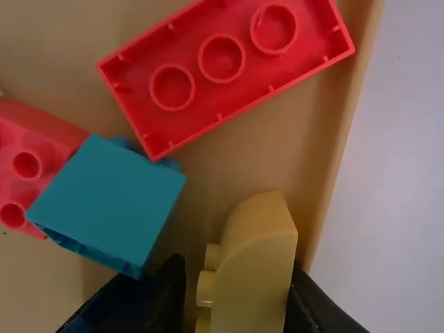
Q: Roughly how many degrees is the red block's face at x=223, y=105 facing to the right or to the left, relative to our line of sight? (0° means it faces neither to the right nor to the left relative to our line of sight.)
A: left by 5 degrees
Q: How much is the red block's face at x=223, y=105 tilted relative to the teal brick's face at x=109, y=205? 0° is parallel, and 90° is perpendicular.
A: 38 degrees
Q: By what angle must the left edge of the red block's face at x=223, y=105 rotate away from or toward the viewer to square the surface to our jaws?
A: turn it toward the viewer by 4 degrees
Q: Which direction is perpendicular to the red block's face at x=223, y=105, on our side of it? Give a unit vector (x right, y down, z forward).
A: x=-0.09, y=0.20, z=-0.98
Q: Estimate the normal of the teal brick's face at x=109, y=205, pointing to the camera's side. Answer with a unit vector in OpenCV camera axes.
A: x=0.23, y=-0.37, z=-0.90
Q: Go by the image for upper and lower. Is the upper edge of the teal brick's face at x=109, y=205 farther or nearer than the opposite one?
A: farther
